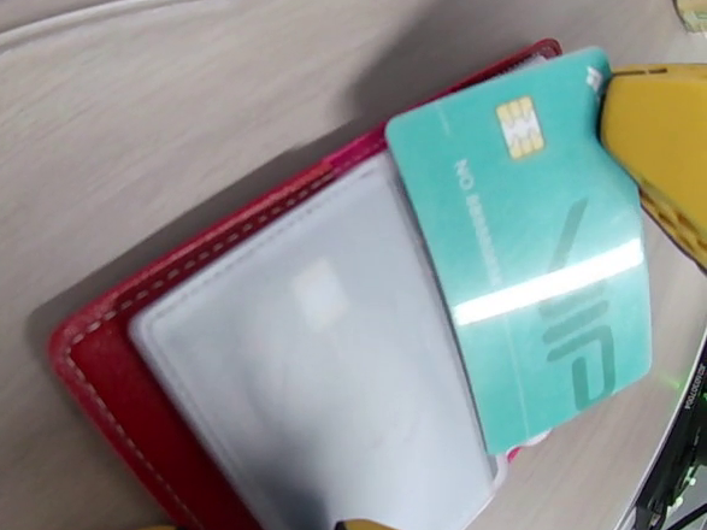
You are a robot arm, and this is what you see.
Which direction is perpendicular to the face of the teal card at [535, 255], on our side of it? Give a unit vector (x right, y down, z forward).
(0.12, 0.34, -0.93)

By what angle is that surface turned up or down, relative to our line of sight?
21° down

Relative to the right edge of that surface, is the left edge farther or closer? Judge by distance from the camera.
Closer

